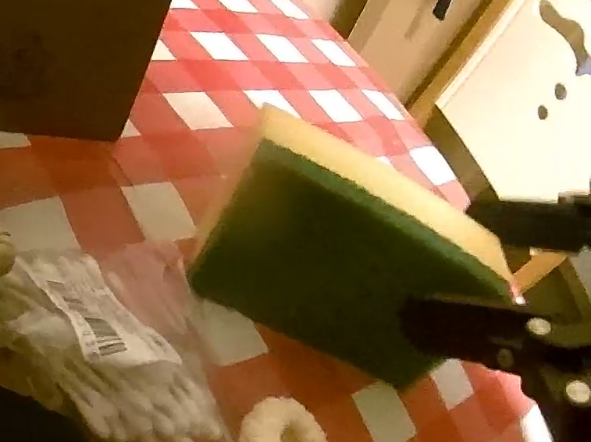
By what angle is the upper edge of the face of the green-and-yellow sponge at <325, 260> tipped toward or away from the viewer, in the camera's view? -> toward by 43°
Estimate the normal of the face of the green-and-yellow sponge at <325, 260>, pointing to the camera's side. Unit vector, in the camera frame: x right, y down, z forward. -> (-0.01, 0.64, -0.77)
